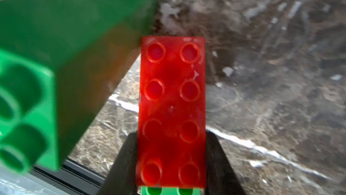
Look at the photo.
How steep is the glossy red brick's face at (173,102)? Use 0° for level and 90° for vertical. 34°
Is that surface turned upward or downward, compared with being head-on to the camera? Down
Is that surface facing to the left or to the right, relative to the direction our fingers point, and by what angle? Left by 3°
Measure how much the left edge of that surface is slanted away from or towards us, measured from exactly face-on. Away by 1°
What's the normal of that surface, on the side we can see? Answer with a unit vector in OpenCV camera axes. x=-0.02, y=0.13, z=-0.99
